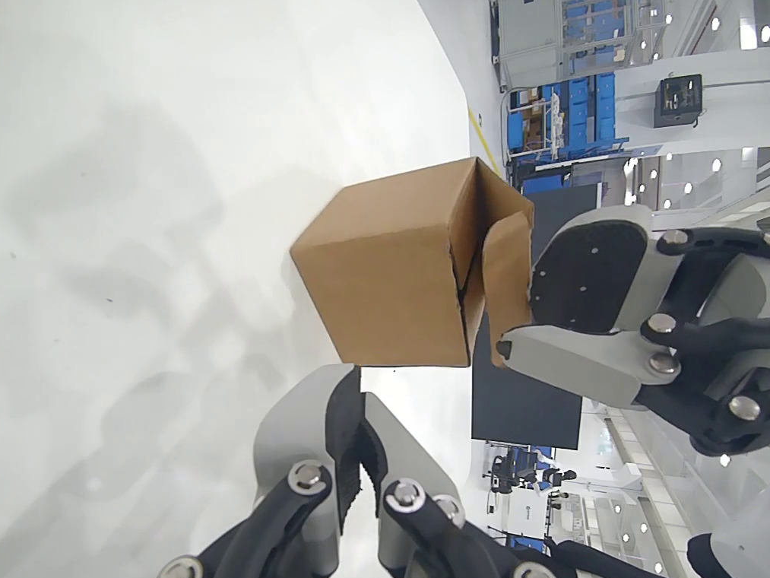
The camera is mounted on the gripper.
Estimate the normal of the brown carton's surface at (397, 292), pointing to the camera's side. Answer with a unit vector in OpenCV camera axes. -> [-0.30, 0.55, -0.78]
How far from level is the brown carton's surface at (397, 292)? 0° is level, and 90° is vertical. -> 89 deg
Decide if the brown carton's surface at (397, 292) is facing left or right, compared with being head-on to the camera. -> Left
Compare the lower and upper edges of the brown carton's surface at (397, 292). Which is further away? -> Lower
